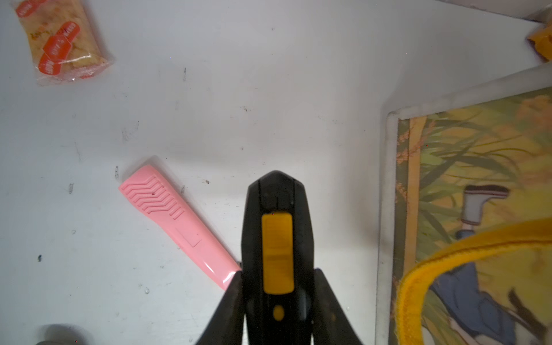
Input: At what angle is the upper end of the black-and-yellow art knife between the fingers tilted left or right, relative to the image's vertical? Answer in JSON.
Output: {"direction": "left", "degrees": 2}
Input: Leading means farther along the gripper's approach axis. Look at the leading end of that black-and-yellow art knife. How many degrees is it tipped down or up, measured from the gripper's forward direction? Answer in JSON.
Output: {"direction": "up", "degrees": 52}
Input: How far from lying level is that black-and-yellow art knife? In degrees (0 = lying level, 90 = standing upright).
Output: 5 degrees.
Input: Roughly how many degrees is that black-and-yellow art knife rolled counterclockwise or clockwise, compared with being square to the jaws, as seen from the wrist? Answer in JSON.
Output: {"direction": "counterclockwise", "degrees": 2}
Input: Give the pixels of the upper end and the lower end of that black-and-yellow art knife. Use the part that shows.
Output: (275, 171) and (280, 344)
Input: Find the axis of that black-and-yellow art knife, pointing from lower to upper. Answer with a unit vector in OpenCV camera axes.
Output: (-0.03, -0.98, 0.17)
